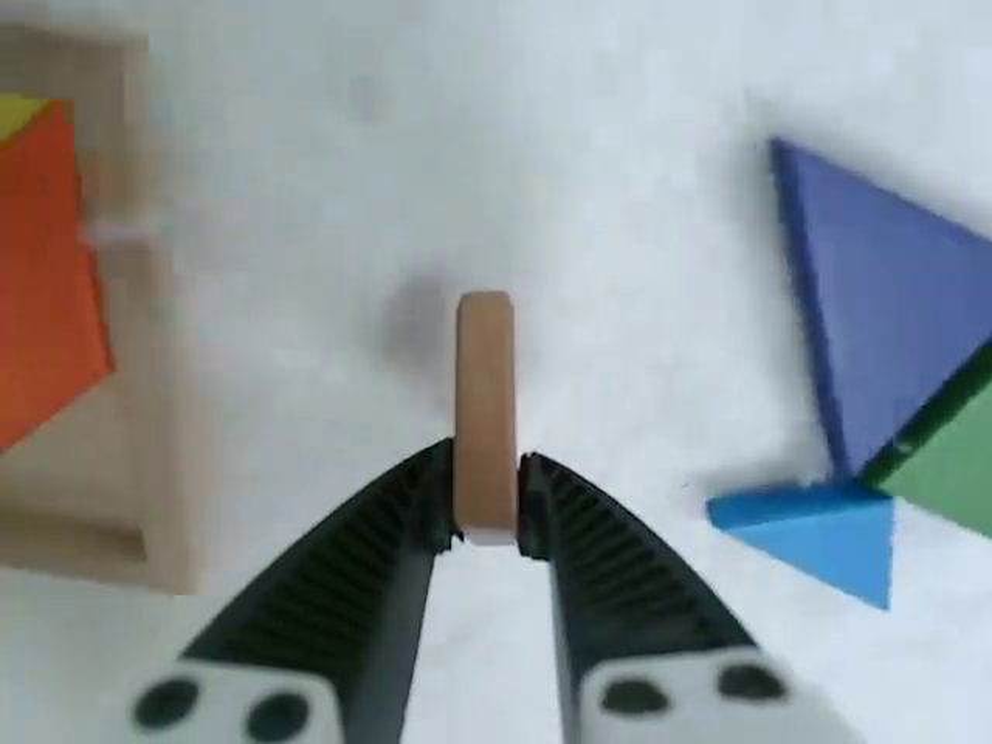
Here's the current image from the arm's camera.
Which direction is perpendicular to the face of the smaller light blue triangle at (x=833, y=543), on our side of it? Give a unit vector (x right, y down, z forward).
(-0.03, 0.53, -0.85)
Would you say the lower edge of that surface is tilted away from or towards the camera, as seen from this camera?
Away.
